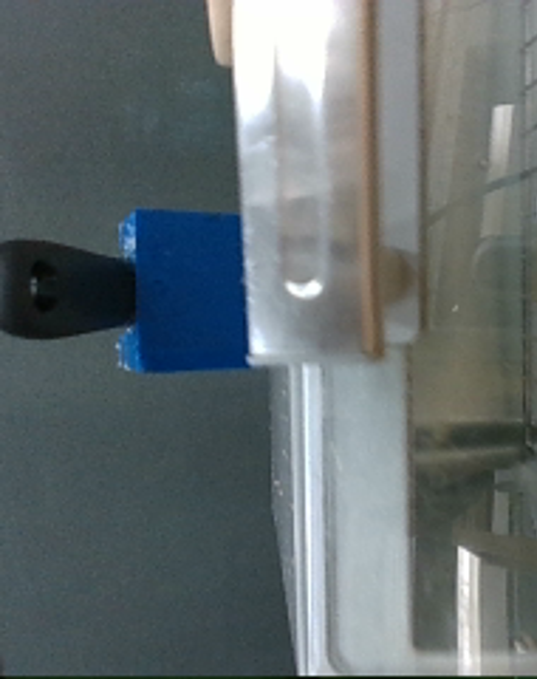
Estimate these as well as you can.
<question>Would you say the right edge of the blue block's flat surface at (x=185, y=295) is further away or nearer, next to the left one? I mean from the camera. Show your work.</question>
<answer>Normal (right, down, forward): [0.26, 0.02, -0.97]
Result: further away</answer>
